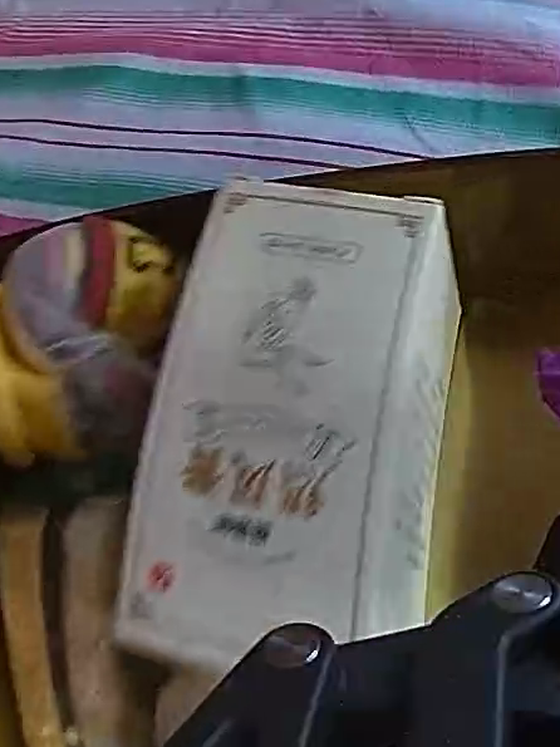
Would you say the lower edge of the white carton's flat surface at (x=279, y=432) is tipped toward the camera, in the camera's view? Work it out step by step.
Normal (right, down, forward): (-0.31, -0.35, -0.89)
Result: Yes.
